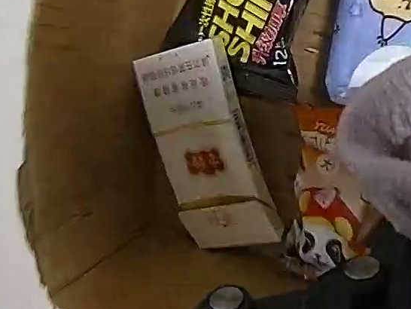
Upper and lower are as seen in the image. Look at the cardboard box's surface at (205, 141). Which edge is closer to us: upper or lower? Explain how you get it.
Normal (right, down, forward): [-0.48, 0.36, -0.80]
Result: the upper edge
